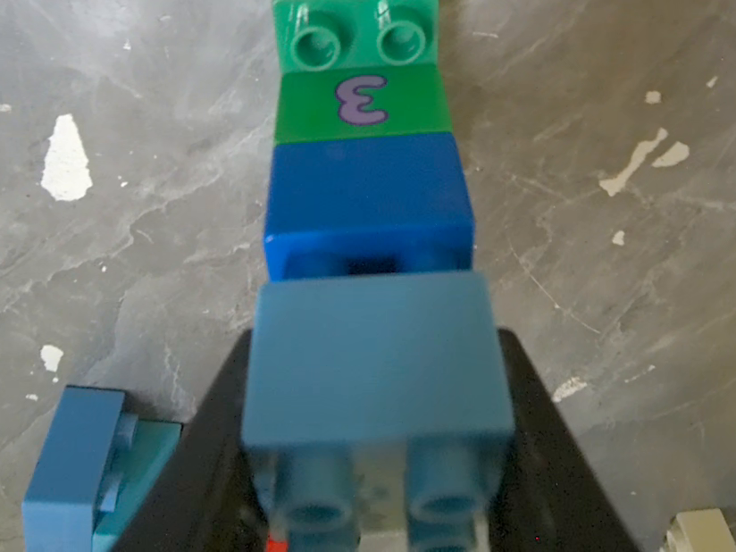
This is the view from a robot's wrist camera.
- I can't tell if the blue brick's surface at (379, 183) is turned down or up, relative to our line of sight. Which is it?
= up
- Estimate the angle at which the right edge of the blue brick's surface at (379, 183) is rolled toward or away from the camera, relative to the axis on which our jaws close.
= toward the camera by 1°
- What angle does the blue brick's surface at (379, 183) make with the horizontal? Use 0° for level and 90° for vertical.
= 85°
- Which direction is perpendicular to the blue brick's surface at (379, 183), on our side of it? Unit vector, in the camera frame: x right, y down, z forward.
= (-0.01, -0.54, -0.84)
